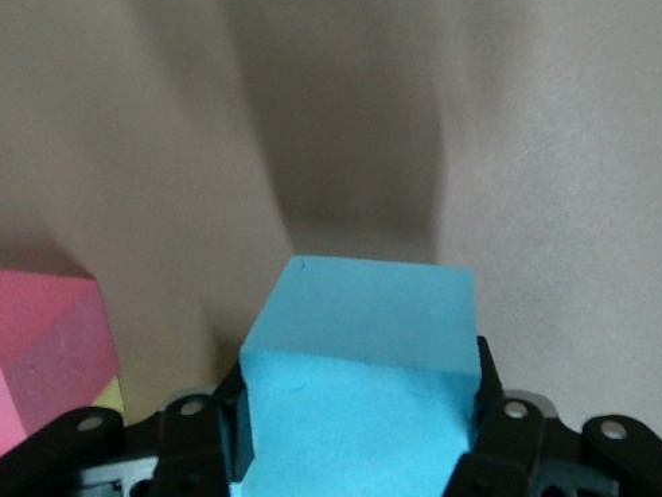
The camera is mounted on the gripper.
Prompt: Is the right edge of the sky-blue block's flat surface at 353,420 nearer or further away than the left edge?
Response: nearer

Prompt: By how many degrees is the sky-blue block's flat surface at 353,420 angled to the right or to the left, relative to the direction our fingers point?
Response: left by 4°

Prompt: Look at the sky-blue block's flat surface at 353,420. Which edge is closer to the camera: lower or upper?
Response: upper

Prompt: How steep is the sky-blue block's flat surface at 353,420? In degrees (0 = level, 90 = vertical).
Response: 10°

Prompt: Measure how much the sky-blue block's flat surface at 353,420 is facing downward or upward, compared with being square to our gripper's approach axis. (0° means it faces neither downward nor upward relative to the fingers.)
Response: down by 10°

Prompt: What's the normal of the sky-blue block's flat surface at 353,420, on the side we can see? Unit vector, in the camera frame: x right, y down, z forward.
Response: [-0.19, 0.37, -0.91]

